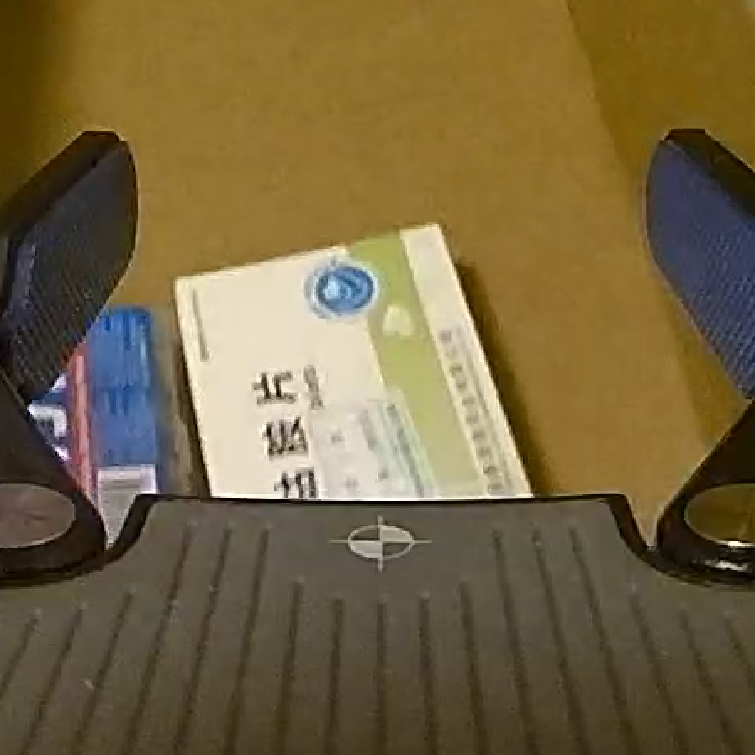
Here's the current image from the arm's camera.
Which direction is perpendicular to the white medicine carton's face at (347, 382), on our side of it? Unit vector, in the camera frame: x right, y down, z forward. (-0.06, -0.45, -0.89)
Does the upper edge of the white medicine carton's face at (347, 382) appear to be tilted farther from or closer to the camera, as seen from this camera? farther
